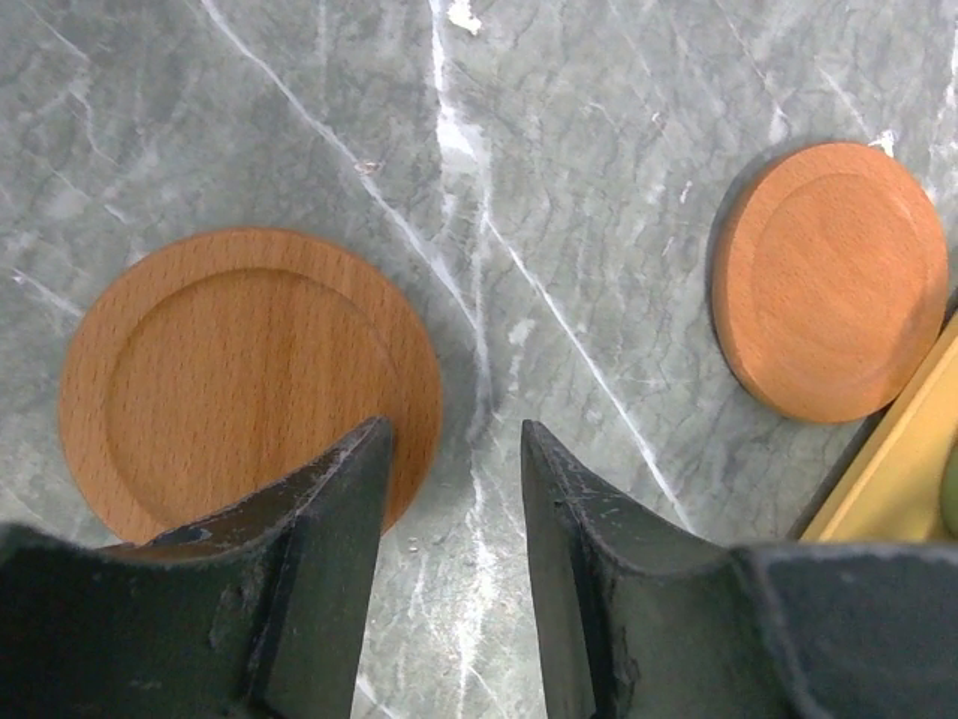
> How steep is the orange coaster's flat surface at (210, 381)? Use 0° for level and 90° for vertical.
2 degrees
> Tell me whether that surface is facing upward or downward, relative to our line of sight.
Down
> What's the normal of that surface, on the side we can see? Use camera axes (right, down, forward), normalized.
x=0.24, y=0.11, z=-0.97
